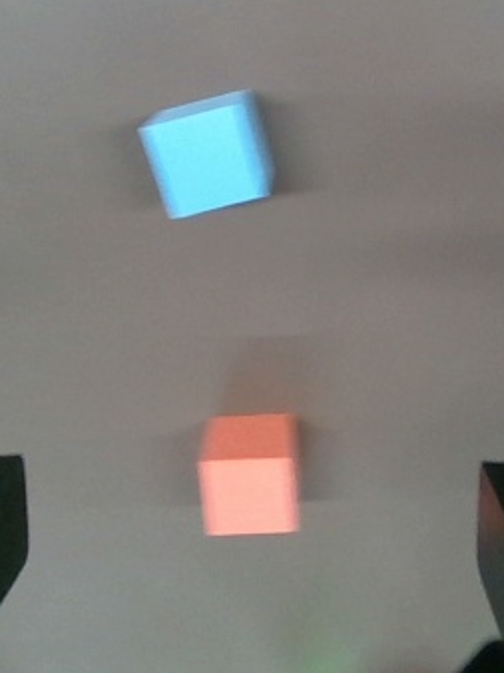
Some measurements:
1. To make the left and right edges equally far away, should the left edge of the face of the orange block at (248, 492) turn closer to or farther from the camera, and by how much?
Turn it 4° closer to the camera.
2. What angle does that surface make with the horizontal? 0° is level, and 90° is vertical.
2°.
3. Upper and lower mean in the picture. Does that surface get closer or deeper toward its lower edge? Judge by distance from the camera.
Deeper.
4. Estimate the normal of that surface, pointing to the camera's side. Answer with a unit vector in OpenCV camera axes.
[-0.06, 0.42, -0.91]
